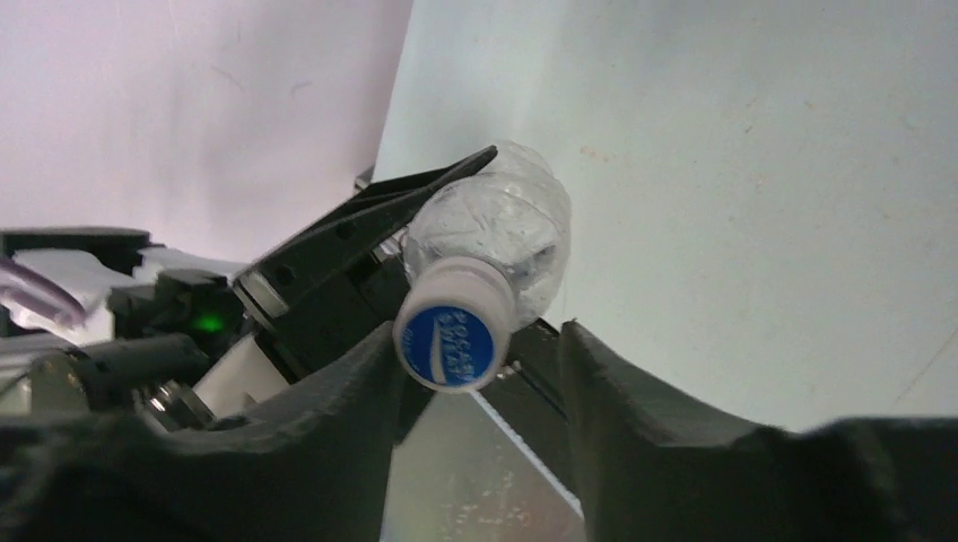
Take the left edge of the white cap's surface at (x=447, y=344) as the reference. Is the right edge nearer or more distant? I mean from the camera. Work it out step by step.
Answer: Normal (right, down, forward): x=-0.15, y=0.31, z=-0.94
Result: Nearer.
